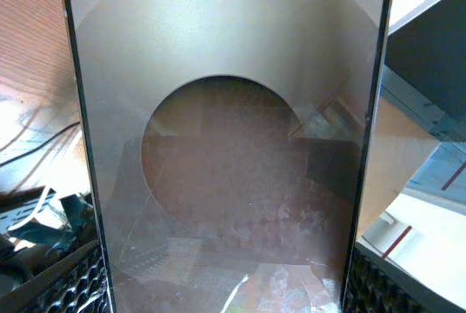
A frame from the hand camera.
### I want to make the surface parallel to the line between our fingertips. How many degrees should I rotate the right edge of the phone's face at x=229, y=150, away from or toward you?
Turn it away from me by 1°

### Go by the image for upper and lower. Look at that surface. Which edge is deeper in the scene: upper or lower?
The lower edge

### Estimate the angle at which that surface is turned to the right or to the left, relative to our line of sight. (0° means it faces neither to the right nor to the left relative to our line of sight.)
To the left by 1°

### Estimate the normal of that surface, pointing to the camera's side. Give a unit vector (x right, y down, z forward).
[0.00, 0.29, -0.96]

